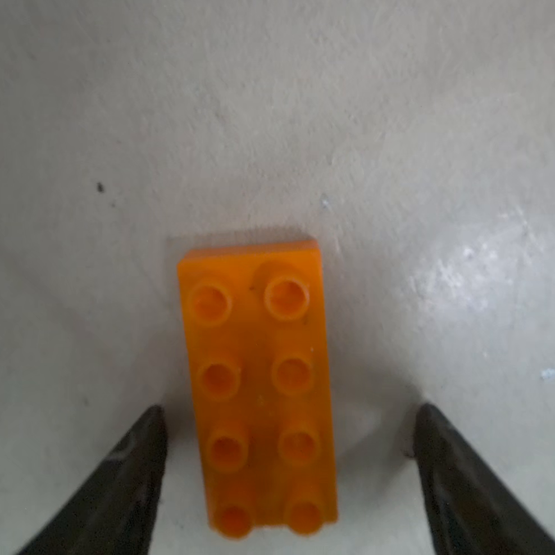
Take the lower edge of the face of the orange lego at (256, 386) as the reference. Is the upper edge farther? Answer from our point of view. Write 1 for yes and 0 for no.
0
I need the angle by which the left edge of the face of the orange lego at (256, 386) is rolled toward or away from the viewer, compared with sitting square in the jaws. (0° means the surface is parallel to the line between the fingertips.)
Toward by 2 deg.
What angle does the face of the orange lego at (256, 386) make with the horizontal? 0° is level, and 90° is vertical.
4 deg.
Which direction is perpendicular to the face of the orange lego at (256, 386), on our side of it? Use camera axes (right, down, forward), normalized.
x=0.01, y=0.30, z=-0.95
